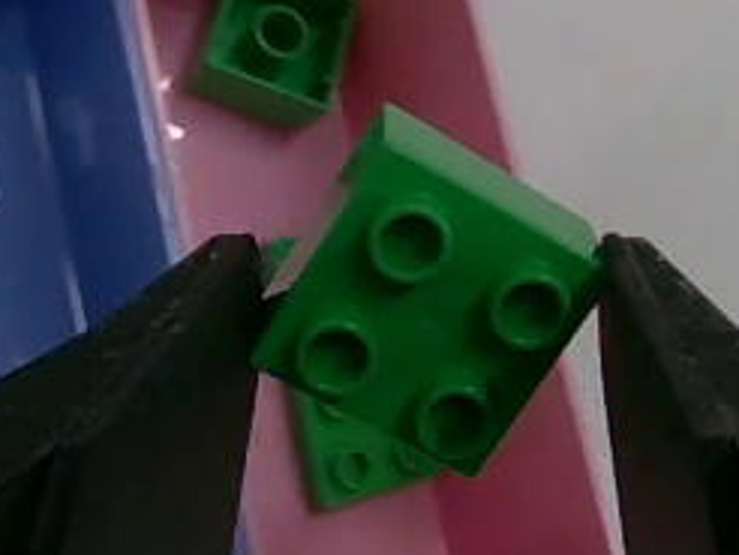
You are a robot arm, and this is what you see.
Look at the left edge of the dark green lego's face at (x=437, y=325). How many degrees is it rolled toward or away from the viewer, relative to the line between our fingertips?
toward the viewer by 4 degrees

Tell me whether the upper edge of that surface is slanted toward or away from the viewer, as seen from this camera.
toward the viewer

